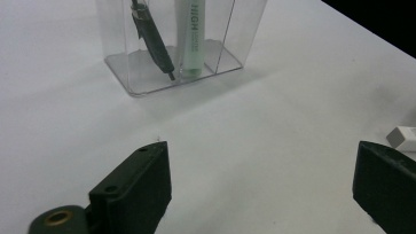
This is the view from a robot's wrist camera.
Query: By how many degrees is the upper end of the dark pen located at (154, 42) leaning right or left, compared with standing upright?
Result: 22 degrees left
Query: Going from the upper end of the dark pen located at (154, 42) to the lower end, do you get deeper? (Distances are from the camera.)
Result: yes
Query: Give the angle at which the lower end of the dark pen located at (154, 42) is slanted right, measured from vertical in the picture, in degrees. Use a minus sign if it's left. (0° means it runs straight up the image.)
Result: 26
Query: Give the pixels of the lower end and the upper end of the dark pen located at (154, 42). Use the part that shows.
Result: (172, 80) and (133, 0)
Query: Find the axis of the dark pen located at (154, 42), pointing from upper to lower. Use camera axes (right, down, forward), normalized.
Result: x=0.18, y=0.50, z=0.85
